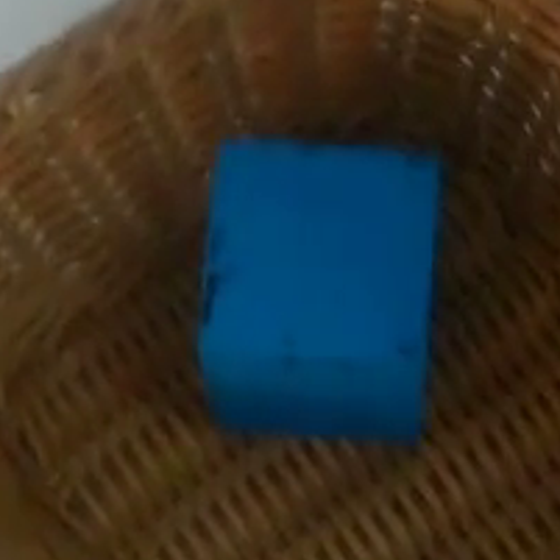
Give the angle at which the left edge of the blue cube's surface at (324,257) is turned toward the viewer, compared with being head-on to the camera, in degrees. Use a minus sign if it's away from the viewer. -2
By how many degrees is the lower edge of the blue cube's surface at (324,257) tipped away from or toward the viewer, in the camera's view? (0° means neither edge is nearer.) 25° toward the viewer
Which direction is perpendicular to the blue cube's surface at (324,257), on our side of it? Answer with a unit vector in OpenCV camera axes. (-0.05, -0.41, -0.91)
